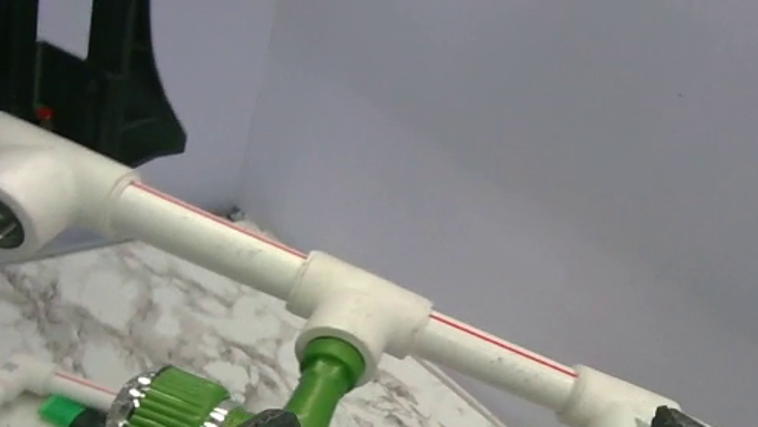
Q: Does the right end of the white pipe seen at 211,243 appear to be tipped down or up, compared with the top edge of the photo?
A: down
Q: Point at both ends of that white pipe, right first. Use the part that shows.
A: 295,281 and 117,200
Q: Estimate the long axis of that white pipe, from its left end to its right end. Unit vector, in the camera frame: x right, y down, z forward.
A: x=0.90, y=0.42, z=-0.06
